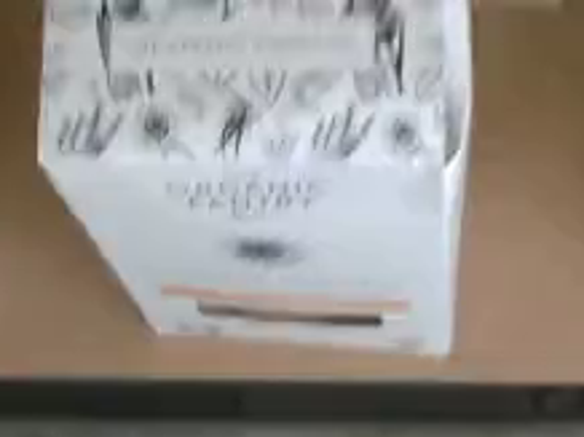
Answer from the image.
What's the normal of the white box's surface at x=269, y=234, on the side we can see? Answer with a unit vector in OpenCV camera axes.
x=-0.07, y=0.93, z=-0.36
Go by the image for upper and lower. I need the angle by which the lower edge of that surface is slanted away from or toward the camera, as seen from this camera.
69 deg away
